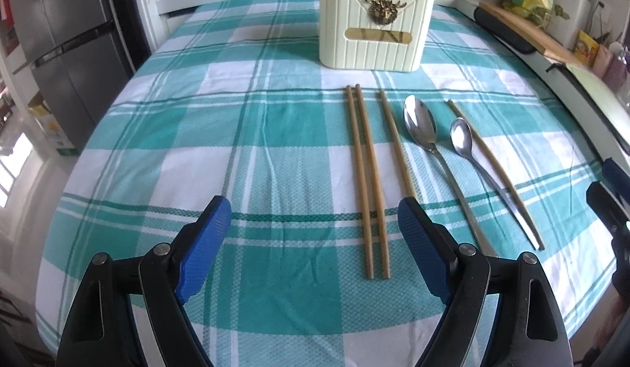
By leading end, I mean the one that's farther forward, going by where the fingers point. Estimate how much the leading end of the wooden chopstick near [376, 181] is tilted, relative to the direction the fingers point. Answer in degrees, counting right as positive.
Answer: 1
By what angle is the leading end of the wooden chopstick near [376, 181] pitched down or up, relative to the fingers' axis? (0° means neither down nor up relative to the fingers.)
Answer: 31 deg up
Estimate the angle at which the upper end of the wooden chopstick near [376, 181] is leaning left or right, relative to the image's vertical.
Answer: 9 deg left
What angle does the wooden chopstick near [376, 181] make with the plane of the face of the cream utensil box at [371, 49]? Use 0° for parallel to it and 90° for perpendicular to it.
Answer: 90 deg
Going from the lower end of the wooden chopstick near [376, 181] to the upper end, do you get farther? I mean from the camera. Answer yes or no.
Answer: yes
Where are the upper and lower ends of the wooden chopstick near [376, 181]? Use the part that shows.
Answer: [357, 83] and [388, 278]
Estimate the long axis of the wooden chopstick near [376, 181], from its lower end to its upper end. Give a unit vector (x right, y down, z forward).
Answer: (0.01, -0.85, 0.53)
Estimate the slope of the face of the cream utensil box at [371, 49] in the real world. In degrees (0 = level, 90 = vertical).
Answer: 90 deg
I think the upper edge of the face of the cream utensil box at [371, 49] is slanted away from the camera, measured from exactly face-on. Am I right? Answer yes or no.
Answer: no
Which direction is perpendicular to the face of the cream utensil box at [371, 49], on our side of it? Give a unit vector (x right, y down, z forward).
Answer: (-0.01, 0.85, -0.53)
